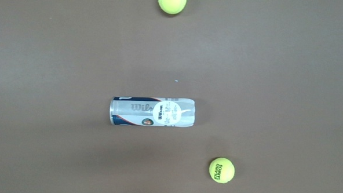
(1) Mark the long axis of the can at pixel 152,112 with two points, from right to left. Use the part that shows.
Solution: 194,113 and 109,110
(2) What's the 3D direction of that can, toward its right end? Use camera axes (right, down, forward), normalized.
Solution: [1.00, 0.03, 0.00]
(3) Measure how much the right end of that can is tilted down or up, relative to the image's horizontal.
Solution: down by 2°
